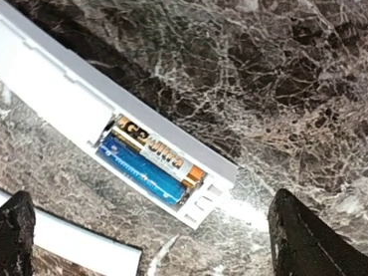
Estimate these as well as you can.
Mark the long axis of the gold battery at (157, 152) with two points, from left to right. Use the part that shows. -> (115, 121) and (200, 182)
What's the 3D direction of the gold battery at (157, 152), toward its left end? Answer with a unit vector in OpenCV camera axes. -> x=-0.82, y=-0.57, z=0.00
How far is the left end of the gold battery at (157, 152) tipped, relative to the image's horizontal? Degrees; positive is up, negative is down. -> 35
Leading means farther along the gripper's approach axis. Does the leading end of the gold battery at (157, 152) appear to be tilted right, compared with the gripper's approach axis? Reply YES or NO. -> NO
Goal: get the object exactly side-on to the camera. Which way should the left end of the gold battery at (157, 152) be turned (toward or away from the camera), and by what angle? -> turn it toward the camera by 2°
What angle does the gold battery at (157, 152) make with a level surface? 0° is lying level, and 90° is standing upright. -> 1°
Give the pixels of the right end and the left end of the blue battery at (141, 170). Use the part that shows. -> (182, 197) and (101, 142)
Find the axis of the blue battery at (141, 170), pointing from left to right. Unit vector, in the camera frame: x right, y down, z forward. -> x=0.83, y=0.55, z=0.01
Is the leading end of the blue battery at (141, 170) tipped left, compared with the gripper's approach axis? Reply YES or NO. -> YES
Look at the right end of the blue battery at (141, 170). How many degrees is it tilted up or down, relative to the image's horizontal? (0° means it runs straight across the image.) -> down by 34°
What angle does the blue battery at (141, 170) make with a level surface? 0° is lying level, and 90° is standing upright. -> 0°
